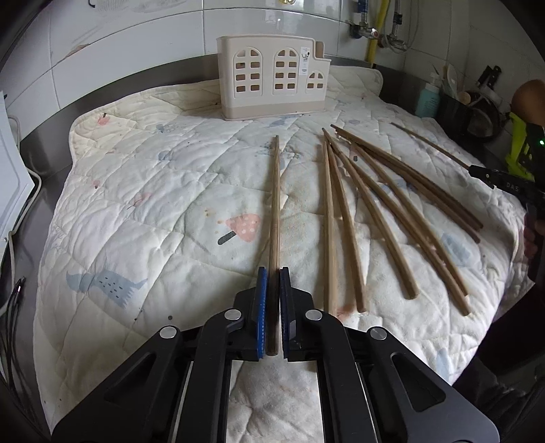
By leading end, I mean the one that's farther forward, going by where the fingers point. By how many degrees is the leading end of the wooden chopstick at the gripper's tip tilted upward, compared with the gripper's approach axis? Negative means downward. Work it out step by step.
Ends: upper (277,135); lower (271,355)
Axis, lower to upper (right, down, forward): x=0.03, y=-0.74, z=0.67
Fingers: x=0.00, y=-0.27, z=0.96
Result: 32
